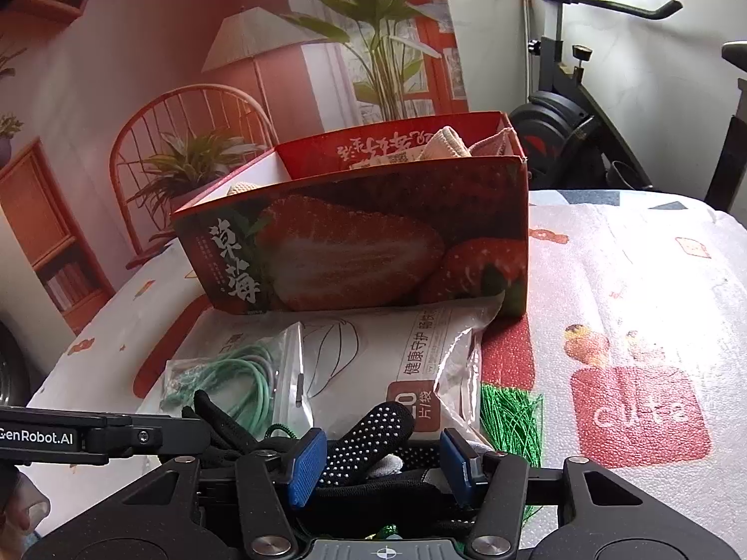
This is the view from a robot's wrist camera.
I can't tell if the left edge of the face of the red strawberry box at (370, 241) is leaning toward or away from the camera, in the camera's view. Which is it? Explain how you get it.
Normal (right, down, forward): [-0.26, 0.56, -0.79]
Result: Away

